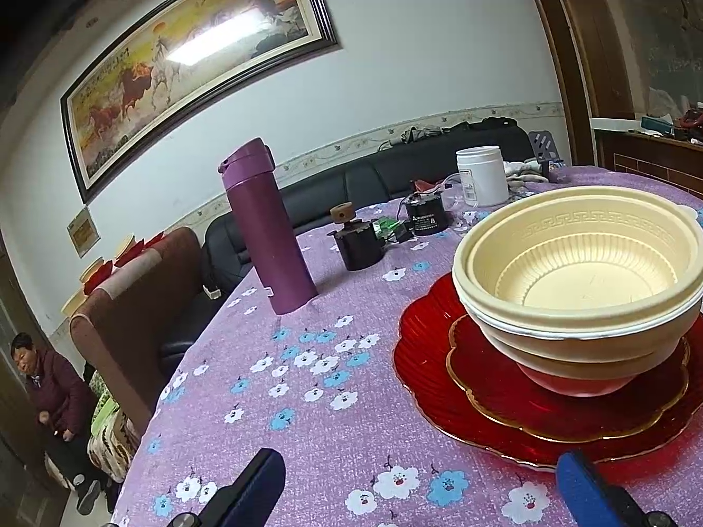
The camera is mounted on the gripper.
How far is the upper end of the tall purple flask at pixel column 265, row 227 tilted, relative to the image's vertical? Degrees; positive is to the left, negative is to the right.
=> 20
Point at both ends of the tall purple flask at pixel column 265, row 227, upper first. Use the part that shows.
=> column 238, row 145 and column 298, row 308
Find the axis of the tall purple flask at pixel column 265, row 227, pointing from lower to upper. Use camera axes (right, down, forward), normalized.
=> x=-0.33, y=-0.92, z=-0.20
